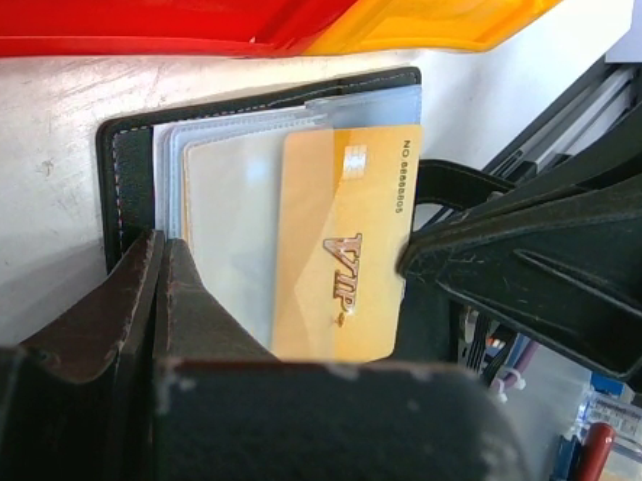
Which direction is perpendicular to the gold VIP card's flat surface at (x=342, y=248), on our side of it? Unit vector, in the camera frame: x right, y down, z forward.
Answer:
[0.50, 0.27, -0.83]
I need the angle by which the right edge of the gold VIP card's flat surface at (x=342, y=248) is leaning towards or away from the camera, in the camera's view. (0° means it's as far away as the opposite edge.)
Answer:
33° away from the camera
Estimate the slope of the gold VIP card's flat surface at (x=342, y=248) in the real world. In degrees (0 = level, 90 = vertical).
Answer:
26°
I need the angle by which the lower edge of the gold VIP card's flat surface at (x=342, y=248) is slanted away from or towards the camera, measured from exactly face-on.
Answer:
19° away from the camera
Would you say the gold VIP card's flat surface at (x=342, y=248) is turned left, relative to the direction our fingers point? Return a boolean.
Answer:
false
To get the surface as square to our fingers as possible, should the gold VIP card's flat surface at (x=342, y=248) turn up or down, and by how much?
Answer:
turn it 40° down
